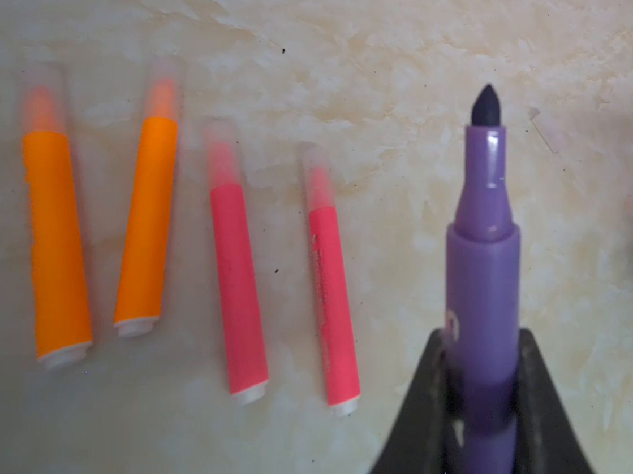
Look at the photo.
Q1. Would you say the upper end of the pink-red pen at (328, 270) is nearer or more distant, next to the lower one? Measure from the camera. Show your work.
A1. Ends: upper (311, 145); lower (348, 414)
Axis, lower to upper (right, down, forward): x=-0.17, y=-0.96, z=0.24
Result: More distant.

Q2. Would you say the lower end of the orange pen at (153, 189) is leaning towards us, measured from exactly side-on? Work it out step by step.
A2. Ends: lower (134, 336); upper (170, 57)
Axis, upper to lower (right, down, forward): x=0.09, y=0.96, z=-0.26
Result: Yes.

